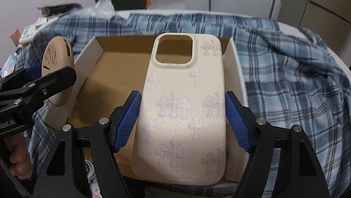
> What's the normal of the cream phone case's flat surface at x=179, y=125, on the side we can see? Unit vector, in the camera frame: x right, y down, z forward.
[-0.09, -0.36, -0.93]
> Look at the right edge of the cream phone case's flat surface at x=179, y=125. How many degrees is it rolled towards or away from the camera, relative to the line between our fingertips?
3° towards the camera
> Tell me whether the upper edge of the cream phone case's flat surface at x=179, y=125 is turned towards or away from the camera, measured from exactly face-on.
away from the camera
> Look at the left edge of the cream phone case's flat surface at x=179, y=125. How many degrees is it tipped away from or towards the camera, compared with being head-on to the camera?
3° away from the camera
